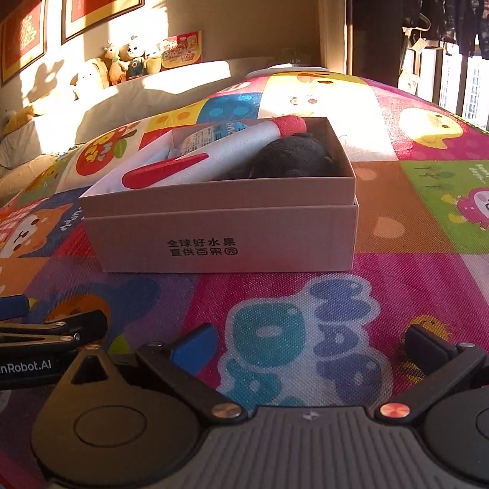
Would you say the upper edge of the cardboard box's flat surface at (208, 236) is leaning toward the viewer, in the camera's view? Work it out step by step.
Normal (right, down, forward): [-0.16, 0.56, -0.81]
Result: Yep
